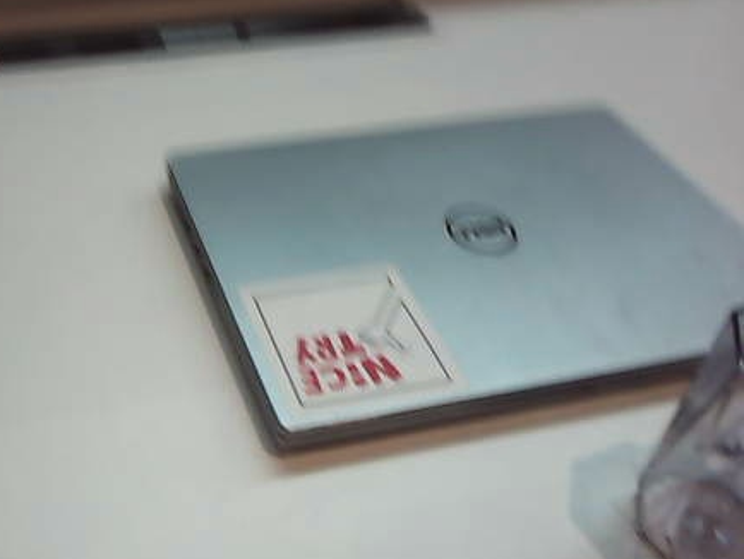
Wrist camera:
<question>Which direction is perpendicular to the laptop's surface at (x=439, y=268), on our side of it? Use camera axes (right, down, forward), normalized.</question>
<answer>(0.20, -0.75, -0.63)</answer>
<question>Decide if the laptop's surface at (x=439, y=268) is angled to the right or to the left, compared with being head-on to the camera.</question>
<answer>right</answer>
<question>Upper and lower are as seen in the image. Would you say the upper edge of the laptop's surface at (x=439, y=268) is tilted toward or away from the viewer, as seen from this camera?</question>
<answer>away</answer>
